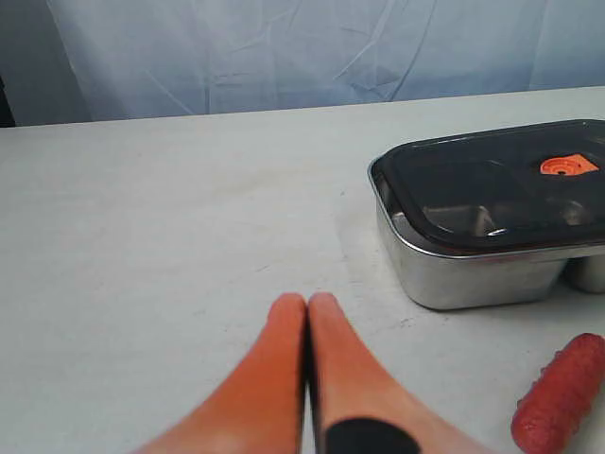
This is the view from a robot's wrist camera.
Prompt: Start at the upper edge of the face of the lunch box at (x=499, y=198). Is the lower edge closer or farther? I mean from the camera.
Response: closer

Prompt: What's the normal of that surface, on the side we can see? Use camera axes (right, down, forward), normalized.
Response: [-0.15, -0.79, -0.60]

